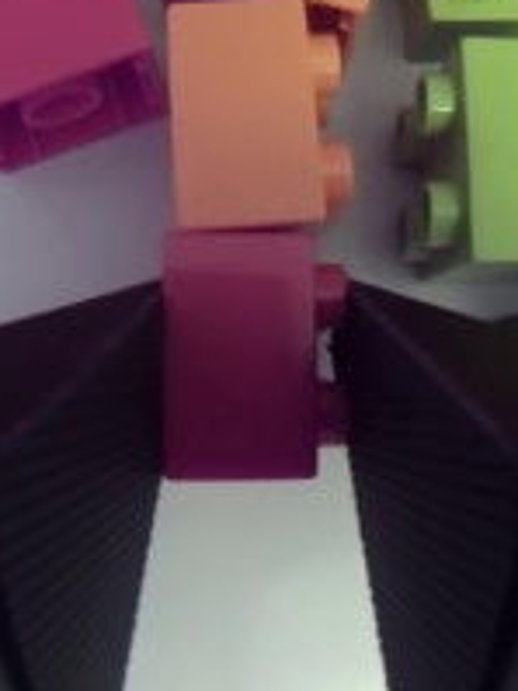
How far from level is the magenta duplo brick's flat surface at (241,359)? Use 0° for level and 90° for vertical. 13°.
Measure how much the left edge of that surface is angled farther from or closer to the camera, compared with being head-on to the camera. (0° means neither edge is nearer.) Farther by 4°.
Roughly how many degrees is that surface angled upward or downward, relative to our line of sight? Down by 13°.
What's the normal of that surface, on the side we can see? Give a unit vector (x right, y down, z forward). x=-0.04, y=0.20, z=-0.98
